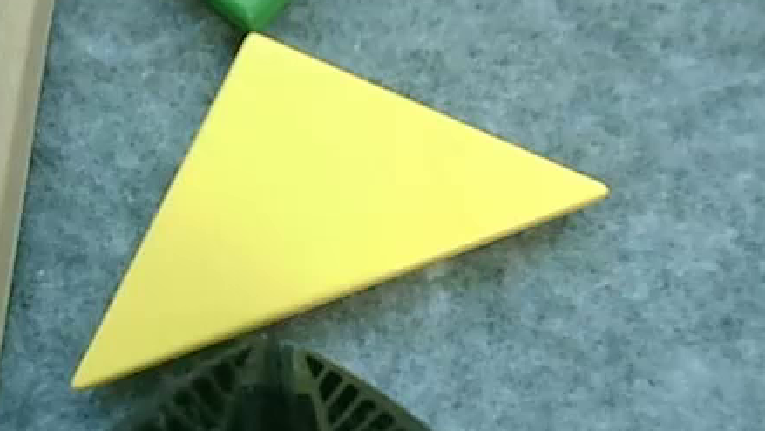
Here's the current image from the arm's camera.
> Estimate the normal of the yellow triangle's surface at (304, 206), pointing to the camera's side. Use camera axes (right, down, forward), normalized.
[0.07, -0.19, -0.98]
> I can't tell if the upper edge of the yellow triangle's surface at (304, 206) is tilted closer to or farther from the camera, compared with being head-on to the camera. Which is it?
farther
